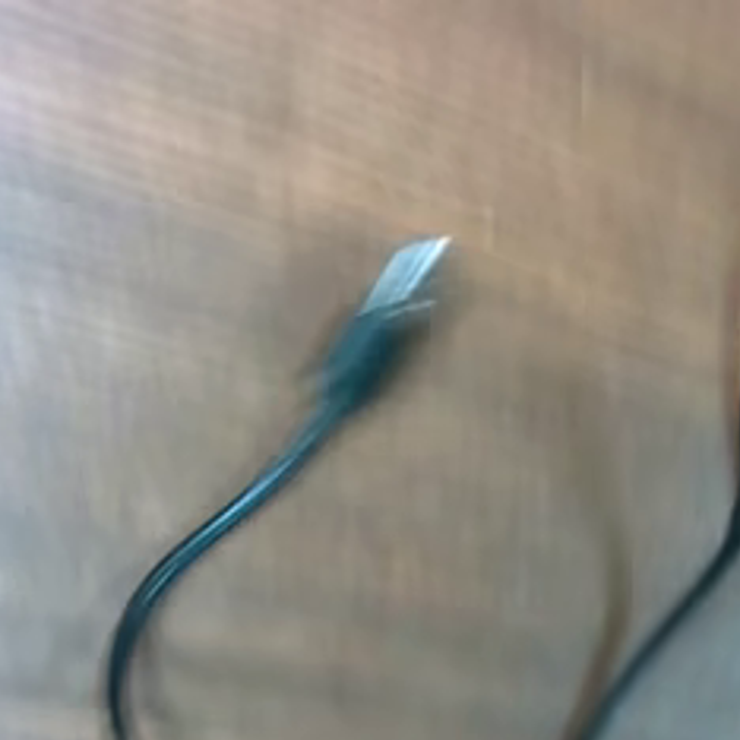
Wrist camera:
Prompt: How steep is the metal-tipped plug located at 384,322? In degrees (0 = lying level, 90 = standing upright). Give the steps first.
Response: Ends: lower 332,411; upper 438,232
Axis, upper to lower (right, down, forward): [-0.50, 0.84, -0.21]
Up: [0.18, -0.14, -0.98]
Result: 0°

